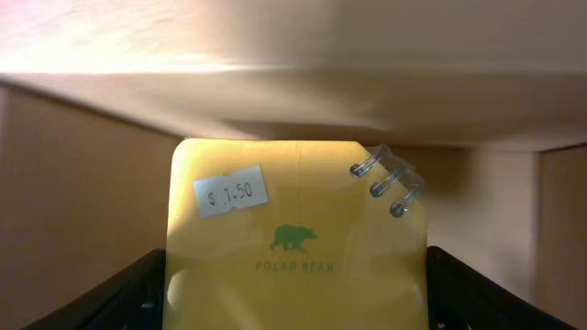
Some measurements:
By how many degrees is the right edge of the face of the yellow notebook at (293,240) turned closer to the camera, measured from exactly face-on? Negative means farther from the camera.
-1
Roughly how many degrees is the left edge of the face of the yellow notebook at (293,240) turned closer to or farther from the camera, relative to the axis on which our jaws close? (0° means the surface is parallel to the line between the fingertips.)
0°
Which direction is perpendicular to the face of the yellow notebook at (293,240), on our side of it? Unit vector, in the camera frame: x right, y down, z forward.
(0.01, -0.22, -0.98)
